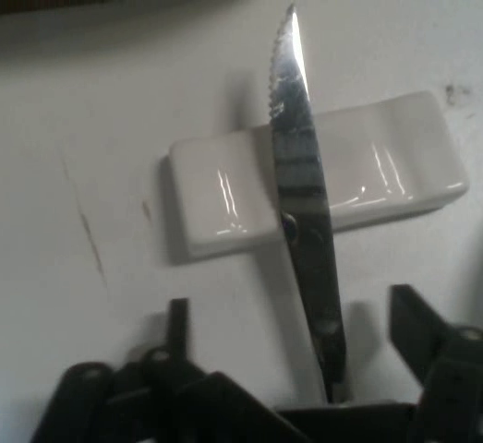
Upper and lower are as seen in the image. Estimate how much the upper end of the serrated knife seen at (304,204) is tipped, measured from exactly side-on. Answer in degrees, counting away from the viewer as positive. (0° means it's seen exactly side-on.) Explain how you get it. Ends: upper (274,9); lower (337,400)
Axis, lower to upper (right, down, forward): [-0.16, -0.99, -0.04]
Result: -2
